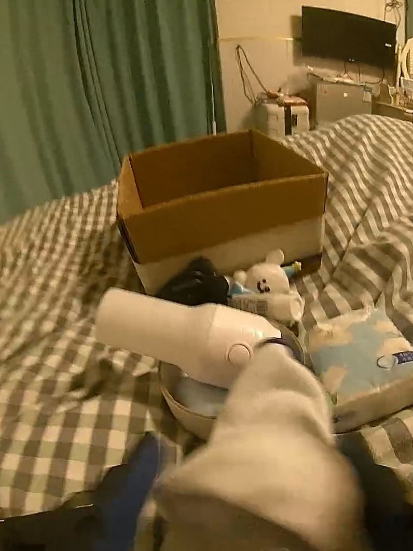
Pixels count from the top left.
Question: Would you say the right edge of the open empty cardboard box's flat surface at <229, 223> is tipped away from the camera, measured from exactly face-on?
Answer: Yep.

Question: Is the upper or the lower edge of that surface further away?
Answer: The lower edge.

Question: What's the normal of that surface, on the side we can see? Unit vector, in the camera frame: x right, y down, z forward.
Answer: [0.17, 0.55, -0.82]

